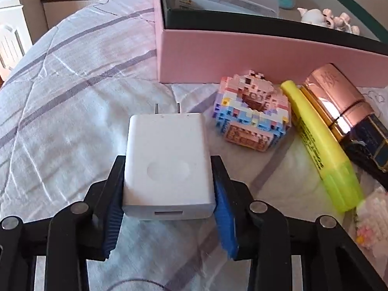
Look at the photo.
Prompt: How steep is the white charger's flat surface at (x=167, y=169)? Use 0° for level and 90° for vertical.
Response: 6 degrees

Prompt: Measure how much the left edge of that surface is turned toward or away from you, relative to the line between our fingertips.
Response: away from me by 3 degrees

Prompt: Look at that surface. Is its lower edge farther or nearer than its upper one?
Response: nearer

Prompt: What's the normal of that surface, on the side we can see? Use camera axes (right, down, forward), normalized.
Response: (0.06, -0.54, -0.84)

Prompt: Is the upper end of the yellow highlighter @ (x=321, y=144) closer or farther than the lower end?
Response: farther

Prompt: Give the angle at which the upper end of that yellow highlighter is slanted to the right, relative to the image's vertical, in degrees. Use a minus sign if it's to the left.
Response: -29

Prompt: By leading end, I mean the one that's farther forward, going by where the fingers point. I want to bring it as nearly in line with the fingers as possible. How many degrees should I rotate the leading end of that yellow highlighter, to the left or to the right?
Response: turn it to the right by 16 degrees

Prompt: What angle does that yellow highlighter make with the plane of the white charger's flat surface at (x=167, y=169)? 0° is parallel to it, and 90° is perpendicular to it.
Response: 4 degrees

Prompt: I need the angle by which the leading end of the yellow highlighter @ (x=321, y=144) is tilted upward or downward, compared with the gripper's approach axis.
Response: upward by 35 degrees

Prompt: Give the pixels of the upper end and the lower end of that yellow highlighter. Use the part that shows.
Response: (x=283, y=82) and (x=352, y=208)

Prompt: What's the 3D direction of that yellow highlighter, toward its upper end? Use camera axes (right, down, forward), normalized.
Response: (-0.29, -0.85, 0.43)

